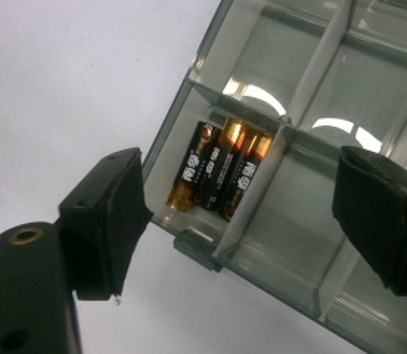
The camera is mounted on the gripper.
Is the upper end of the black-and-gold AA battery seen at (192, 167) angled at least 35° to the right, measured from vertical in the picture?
no
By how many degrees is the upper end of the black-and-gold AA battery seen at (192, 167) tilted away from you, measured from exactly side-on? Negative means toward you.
-4
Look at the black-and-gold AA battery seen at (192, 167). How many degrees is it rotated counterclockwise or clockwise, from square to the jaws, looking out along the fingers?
22° clockwise
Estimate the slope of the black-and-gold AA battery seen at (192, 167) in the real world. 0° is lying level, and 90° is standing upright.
2°
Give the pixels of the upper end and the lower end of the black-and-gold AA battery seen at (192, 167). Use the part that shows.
(209, 124) and (175, 209)
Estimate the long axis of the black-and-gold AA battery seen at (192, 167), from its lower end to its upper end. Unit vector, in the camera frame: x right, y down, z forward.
[0.37, -0.92, -0.09]
